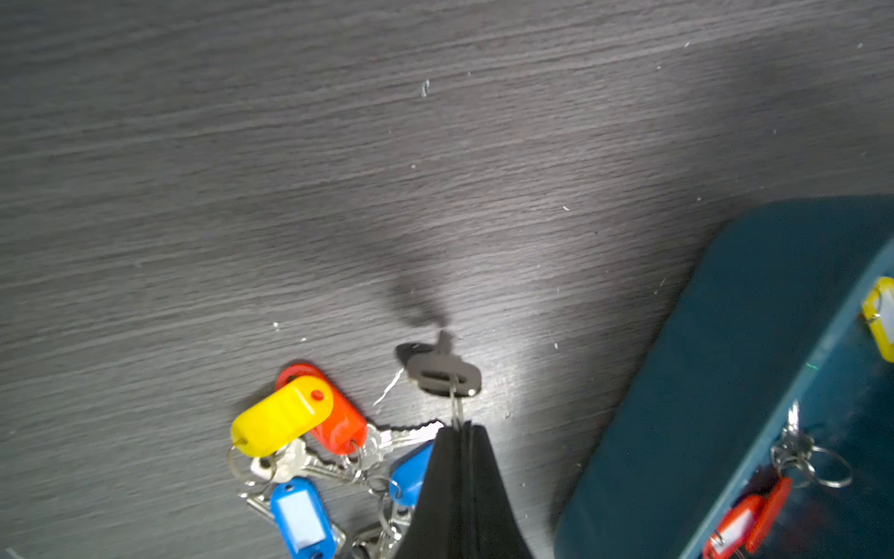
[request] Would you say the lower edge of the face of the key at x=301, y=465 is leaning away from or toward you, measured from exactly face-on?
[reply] away
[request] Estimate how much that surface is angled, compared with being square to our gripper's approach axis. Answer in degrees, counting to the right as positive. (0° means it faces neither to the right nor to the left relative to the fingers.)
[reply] 8
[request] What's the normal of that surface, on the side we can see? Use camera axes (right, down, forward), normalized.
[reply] (0.12, 0.33, -0.94)
